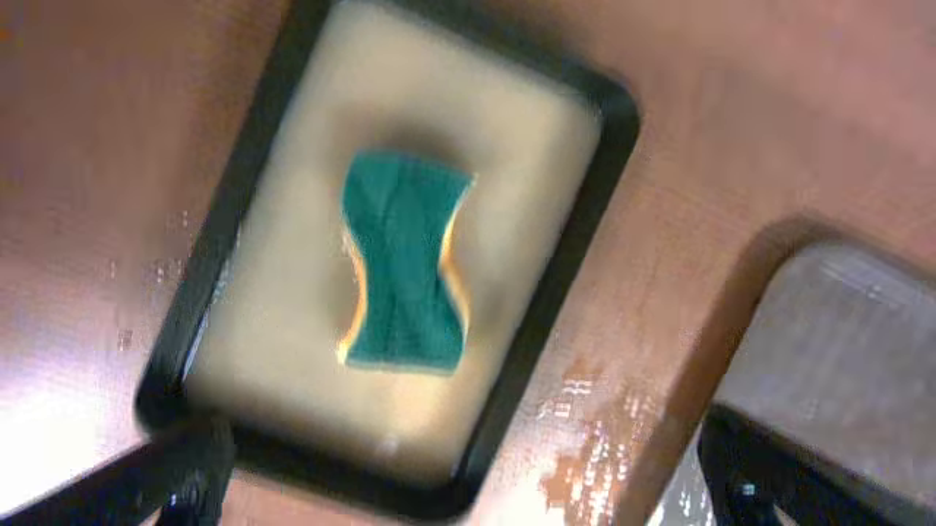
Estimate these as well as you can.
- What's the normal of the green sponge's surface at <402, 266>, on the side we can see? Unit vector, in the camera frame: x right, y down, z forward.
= x=0.12, y=0.10, z=-0.99
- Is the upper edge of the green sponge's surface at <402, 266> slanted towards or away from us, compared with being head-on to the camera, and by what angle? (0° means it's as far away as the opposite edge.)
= towards us by 6 deg
